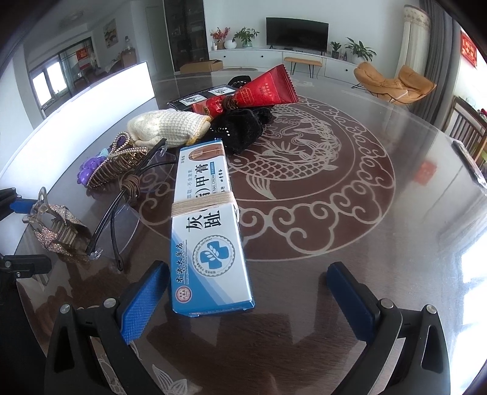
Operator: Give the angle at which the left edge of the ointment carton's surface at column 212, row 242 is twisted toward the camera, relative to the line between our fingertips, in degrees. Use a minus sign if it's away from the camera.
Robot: -6
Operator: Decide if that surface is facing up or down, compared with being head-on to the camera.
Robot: up
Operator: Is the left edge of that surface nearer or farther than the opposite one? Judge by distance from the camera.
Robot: farther
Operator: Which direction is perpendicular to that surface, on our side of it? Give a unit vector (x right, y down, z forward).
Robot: (-0.12, -0.65, -0.75)
